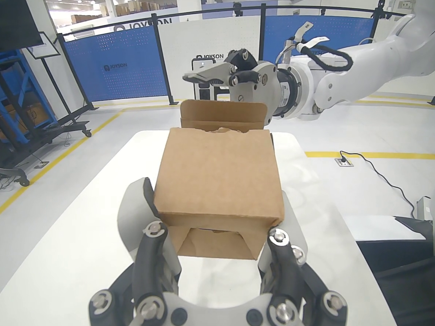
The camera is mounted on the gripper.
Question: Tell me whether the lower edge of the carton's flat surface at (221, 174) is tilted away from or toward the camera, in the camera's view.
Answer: toward the camera

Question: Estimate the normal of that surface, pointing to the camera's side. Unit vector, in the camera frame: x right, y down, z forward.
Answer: (-0.01, -0.65, -0.76)

